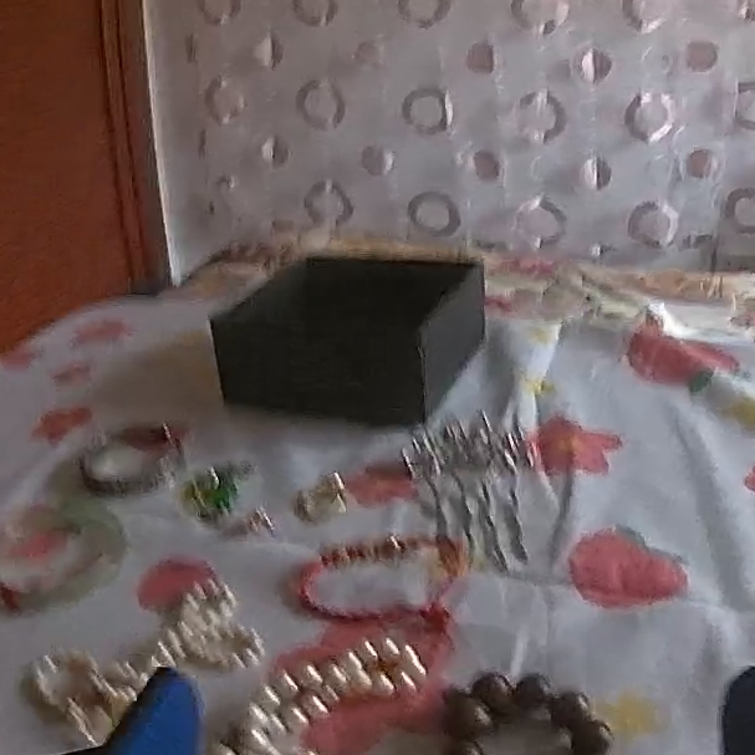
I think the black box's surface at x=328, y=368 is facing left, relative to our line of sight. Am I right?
Yes.
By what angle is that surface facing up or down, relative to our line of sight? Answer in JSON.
{"direction": "down", "degrees": 26}
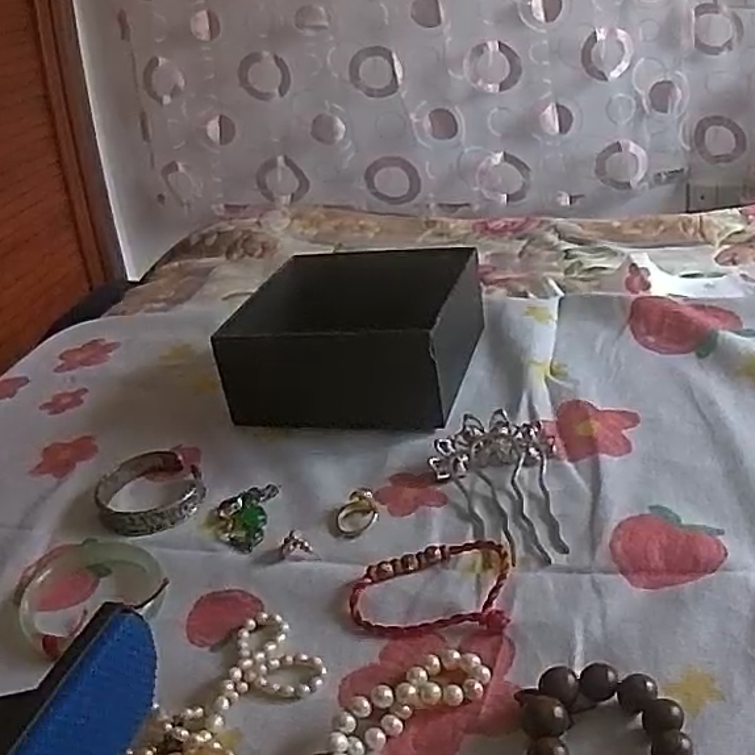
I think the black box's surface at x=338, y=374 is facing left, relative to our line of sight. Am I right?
Yes.
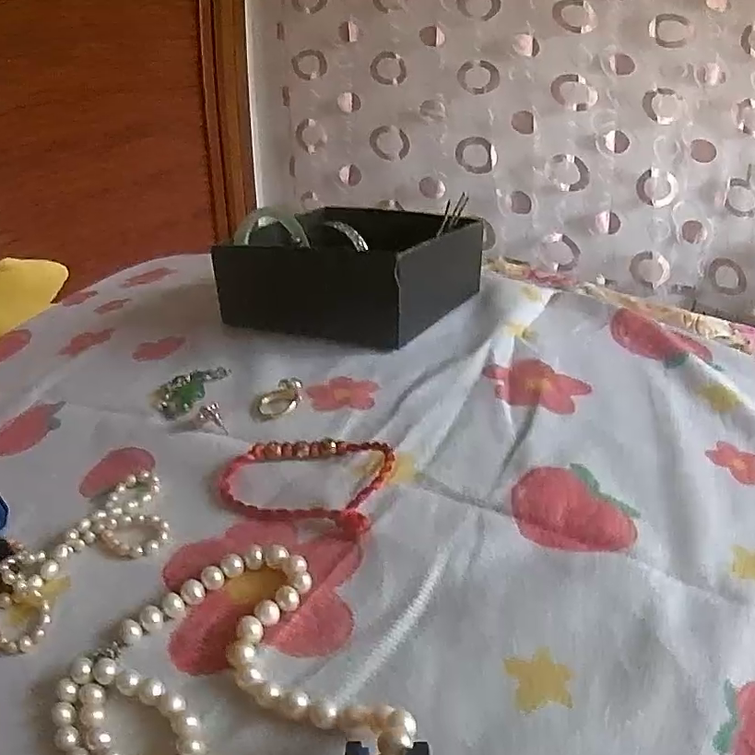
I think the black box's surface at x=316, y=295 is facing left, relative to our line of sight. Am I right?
Yes.
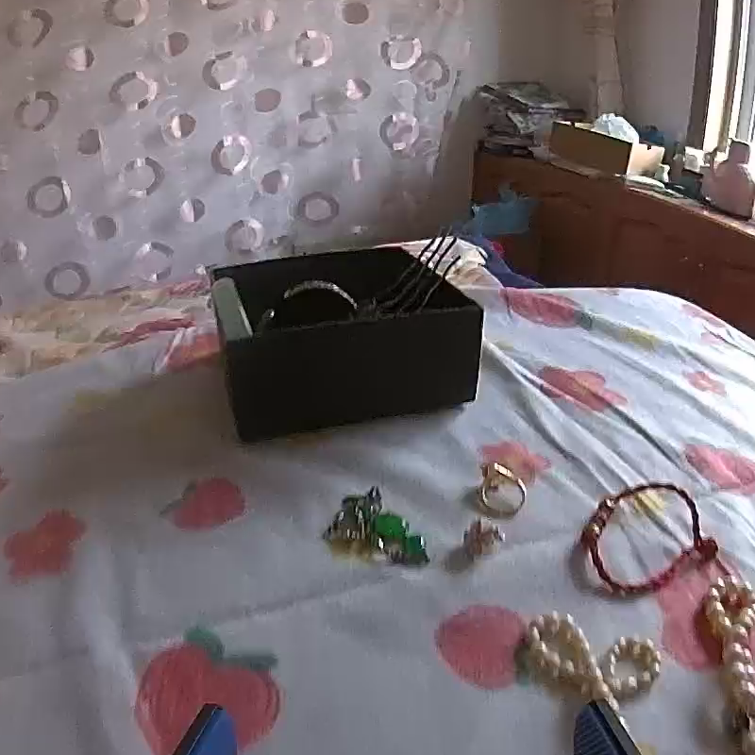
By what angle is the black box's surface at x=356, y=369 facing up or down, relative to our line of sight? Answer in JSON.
{"direction": "down", "degrees": 26}
